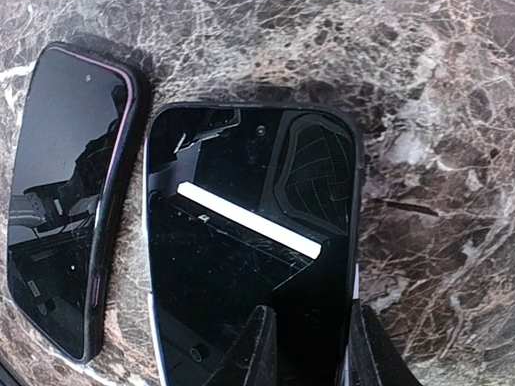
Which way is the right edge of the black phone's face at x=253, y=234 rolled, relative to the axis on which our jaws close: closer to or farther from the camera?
closer
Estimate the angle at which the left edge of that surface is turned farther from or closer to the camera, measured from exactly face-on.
farther by 23°
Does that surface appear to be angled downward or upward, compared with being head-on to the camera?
down
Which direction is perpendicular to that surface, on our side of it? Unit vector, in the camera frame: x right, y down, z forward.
[-0.37, 0.12, -0.92]
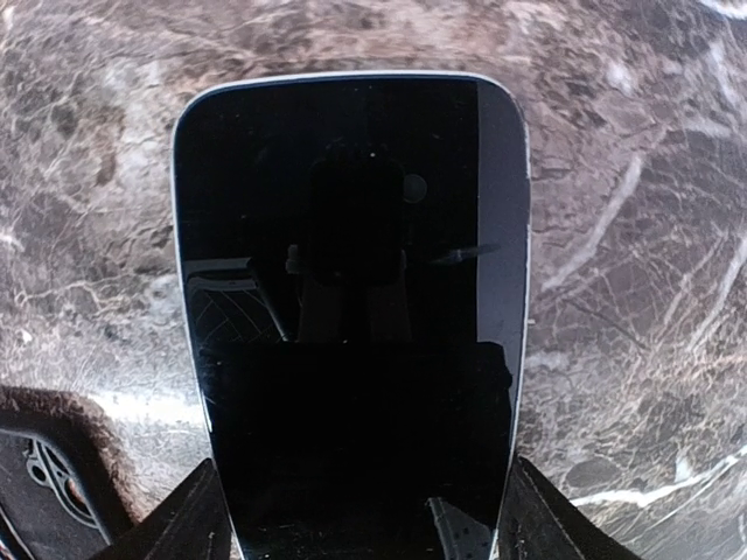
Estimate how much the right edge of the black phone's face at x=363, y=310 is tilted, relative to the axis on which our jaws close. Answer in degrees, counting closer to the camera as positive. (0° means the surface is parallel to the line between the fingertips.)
-1
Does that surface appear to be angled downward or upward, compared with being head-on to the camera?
down
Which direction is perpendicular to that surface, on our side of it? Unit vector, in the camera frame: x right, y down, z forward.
[0.04, 0.17, -0.98]
